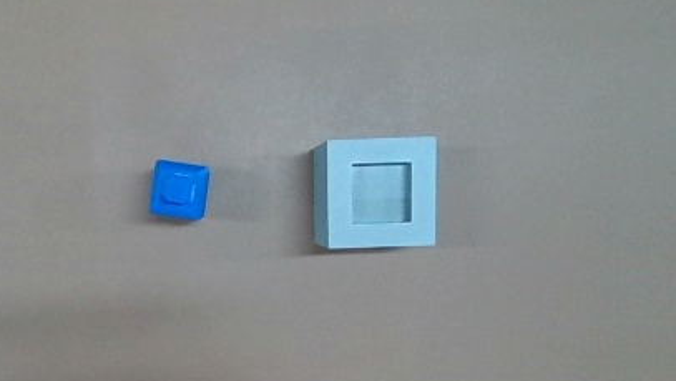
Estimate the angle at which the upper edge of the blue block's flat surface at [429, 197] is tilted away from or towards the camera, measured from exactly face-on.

away by 1 degree

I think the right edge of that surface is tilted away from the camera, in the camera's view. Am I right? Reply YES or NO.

YES

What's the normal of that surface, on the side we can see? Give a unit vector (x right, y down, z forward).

(0.18, -0.04, -0.98)

